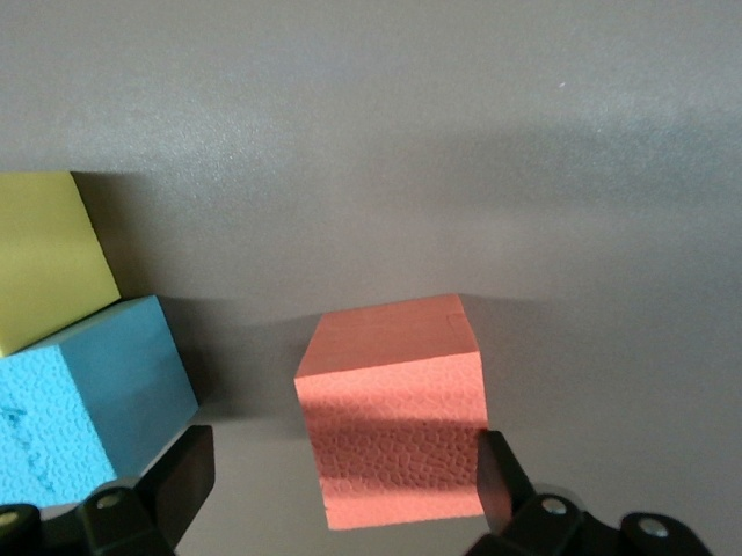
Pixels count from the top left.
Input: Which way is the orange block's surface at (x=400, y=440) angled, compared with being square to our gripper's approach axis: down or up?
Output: down
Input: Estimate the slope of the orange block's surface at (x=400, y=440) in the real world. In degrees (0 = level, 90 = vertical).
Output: 1°
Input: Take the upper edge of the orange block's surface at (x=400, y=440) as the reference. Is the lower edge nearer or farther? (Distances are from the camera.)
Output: farther
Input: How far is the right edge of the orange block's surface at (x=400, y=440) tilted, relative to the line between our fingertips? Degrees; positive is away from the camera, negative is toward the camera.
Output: -3
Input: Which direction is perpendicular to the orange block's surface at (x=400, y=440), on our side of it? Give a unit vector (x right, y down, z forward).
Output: (-0.07, 0.24, -0.97)
